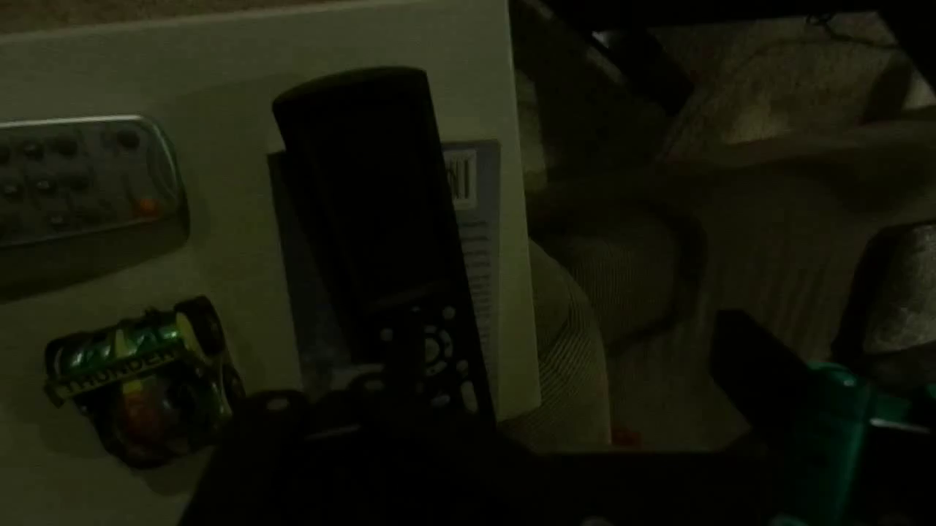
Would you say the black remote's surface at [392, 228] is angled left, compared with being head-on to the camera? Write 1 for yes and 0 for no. 0
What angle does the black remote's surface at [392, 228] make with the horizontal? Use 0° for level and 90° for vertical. 3°
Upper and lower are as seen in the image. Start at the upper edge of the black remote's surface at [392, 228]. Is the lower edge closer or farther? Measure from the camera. farther
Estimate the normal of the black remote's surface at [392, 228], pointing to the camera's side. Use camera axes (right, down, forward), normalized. [0.34, 0.32, -0.88]
